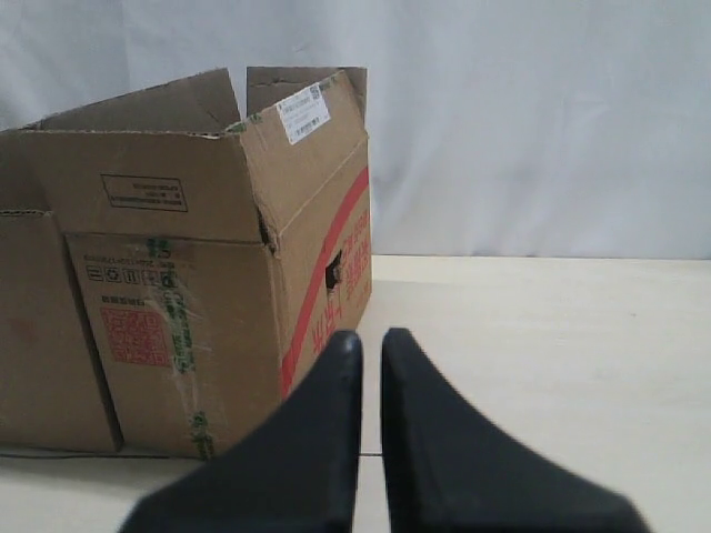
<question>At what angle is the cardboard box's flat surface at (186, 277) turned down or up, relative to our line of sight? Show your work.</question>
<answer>Normal (right, down, forward): x=-0.15, y=0.48, z=-0.87
Result: 32 degrees down</answer>
